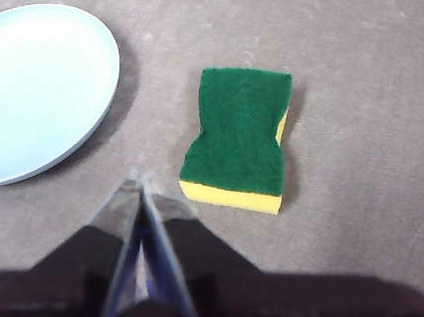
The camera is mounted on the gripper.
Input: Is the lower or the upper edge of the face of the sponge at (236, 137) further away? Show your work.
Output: Normal (right, down, forward): x=-0.14, y=-0.46, z=-0.88
Result: Upper.
